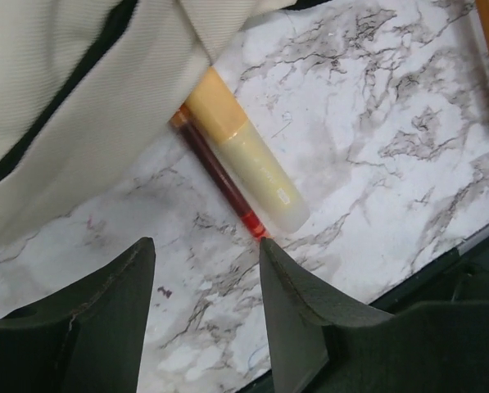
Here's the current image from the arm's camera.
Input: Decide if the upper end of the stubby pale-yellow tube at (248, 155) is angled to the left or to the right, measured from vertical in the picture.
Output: To the left.
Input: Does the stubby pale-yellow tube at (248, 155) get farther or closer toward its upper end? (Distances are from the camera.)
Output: Closer.
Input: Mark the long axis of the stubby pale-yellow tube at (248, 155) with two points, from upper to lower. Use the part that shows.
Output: (195, 79) and (299, 228)
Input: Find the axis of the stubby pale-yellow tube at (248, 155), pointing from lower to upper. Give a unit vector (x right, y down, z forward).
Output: x=-0.53, y=-0.71, z=-0.45
